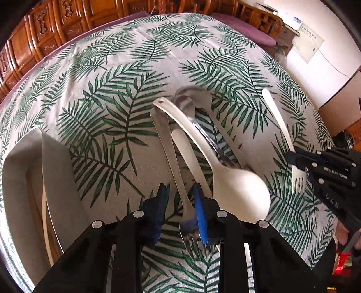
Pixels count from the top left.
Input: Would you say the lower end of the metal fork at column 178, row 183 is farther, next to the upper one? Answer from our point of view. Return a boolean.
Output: False
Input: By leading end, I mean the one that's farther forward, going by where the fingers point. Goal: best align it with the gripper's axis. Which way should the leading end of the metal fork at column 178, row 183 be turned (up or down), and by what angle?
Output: Turn it down by 56°
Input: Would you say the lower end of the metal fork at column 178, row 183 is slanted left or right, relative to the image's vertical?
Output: Right
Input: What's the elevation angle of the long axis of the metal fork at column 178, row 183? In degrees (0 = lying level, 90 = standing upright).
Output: 1°
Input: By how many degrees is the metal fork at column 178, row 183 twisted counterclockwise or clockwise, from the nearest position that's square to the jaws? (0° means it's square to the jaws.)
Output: Counterclockwise by 18°
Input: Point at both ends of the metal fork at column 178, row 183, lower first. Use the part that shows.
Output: column 200, row 258 and column 158, row 106
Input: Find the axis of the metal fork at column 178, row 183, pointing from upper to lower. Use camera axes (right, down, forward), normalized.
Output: x=0.26, y=0.90, z=-0.34
